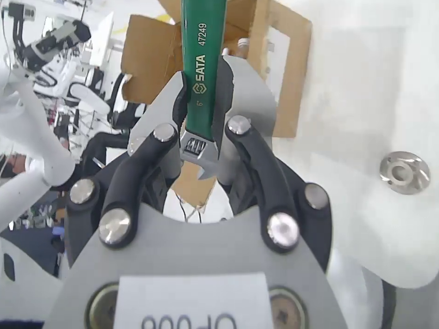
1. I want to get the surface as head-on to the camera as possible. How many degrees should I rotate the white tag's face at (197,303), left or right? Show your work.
Normal (right, down, forward): x=0.06, y=-0.60, z=-0.80
Result: 0 deg.
